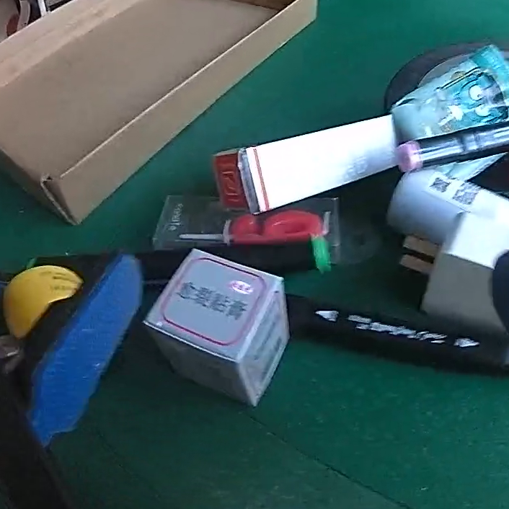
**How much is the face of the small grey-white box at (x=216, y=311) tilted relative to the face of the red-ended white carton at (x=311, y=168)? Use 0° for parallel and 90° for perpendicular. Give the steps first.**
Normal (right, down, forward): (-0.13, -0.49, -0.86)
Other normal: (0.50, 0.17, -0.85)
Result: 54°

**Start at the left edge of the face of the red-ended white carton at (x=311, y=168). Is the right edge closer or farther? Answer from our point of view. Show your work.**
Normal (right, down, forward): (0.50, 0.17, -0.85)
Result: farther

